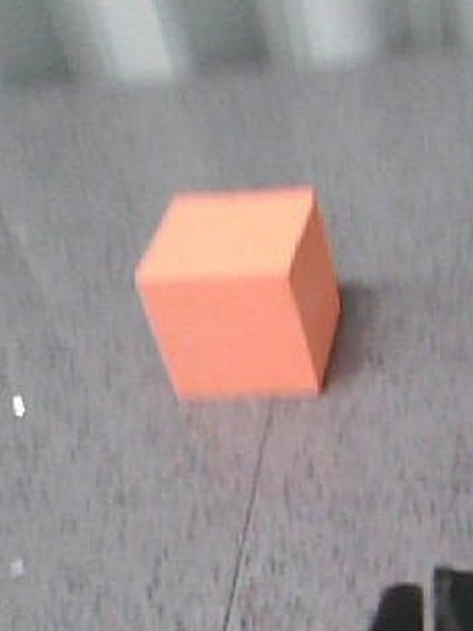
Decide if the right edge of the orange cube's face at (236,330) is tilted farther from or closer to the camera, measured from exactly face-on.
Closer

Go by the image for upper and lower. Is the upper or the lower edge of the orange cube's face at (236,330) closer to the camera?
Upper

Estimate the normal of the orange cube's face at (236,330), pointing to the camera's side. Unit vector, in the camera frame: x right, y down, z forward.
[-0.20, 0.61, -0.77]

